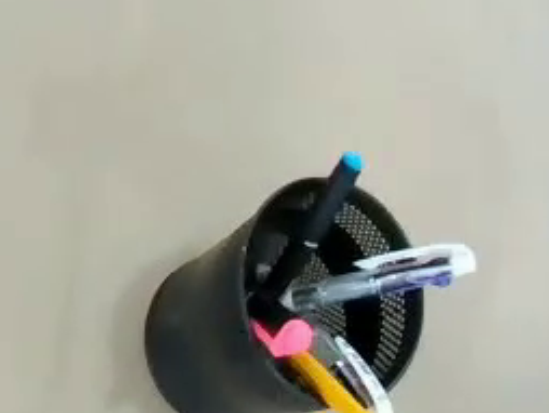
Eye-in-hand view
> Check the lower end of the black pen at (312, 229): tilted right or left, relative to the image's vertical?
Left.
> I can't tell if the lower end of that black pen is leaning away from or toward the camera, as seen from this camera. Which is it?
Away.
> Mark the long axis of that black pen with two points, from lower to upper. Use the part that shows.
(264, 302) and (357, 155)
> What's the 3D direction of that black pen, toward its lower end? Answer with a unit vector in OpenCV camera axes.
[-0.50, 0.79, 0.36]
